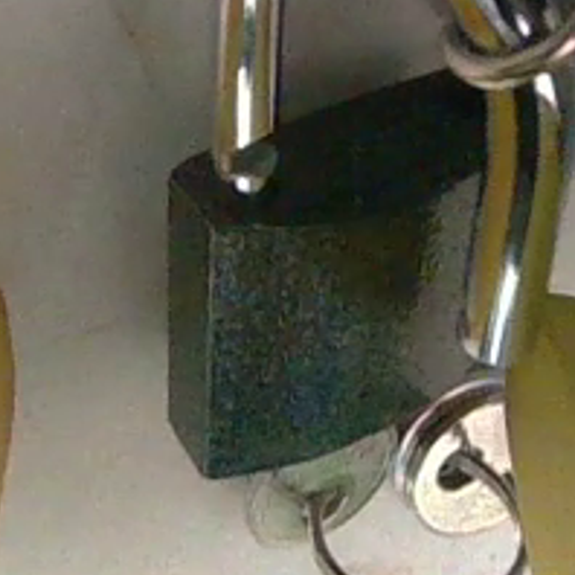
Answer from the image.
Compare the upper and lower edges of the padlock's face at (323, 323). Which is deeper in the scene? lower
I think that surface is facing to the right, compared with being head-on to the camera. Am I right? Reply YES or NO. YES
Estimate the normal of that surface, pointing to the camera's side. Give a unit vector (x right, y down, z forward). [0.34, 0.66, -0.67]
